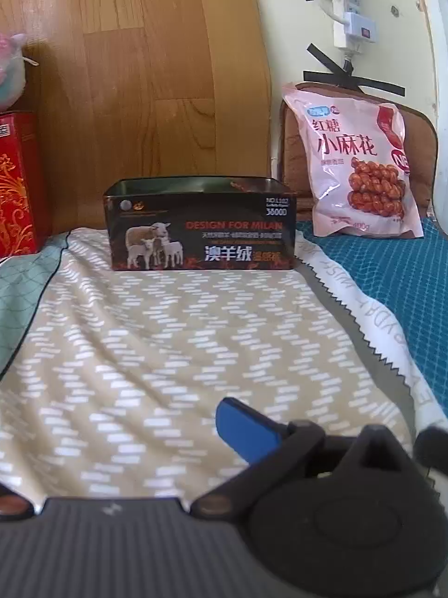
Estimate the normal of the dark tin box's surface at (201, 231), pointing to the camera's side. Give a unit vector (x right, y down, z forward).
(0.10, 0.46, -0.88)
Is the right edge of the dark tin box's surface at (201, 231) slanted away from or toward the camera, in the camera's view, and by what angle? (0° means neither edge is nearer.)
away from the camera by 3°
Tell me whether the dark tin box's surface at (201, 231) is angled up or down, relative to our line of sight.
down
